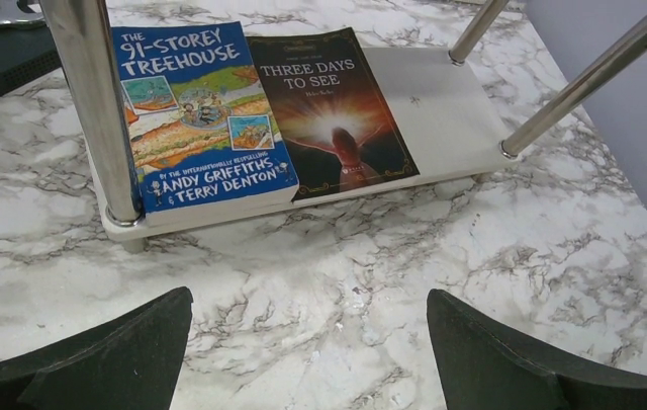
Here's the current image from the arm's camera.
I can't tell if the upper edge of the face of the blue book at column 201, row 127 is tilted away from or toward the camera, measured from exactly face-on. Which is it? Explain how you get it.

Normal (right, down, forward): x=0.28, y=-0.47, z=-0.84
Result: Away from the camera

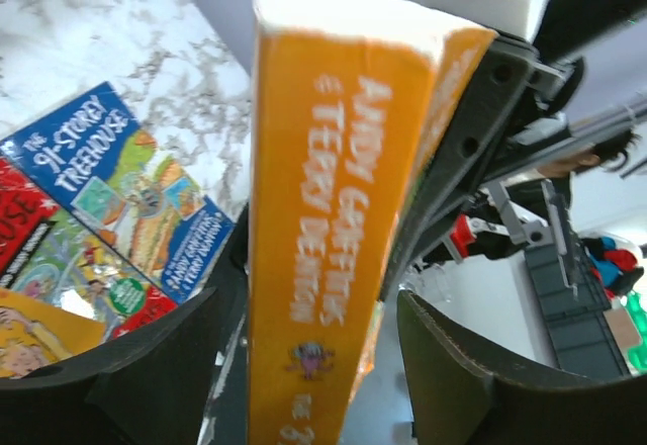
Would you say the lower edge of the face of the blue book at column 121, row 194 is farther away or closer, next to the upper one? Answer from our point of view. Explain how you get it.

Normal (right, down, forward): x=0.81, y=-0.34, z=-0.48
Result: Closer

